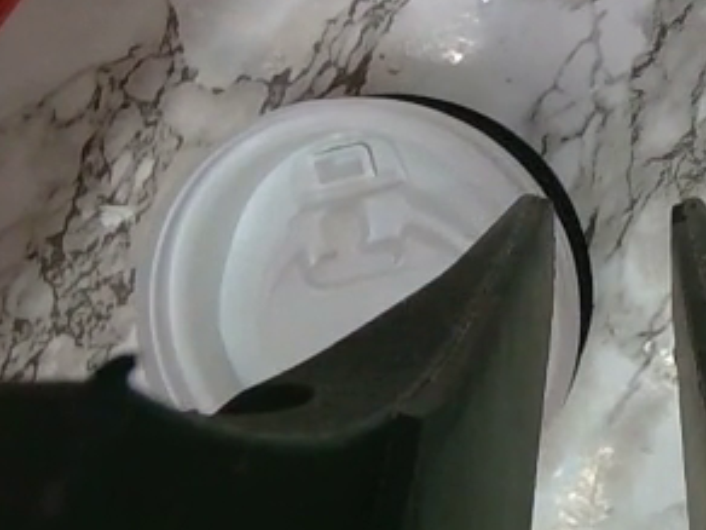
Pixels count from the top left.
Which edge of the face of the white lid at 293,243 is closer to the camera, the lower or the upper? The upper edge
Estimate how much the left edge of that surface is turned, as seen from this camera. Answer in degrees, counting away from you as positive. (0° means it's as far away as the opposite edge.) 15
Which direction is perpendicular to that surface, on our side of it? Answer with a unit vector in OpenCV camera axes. [-0.20, 0.28, -0.94]
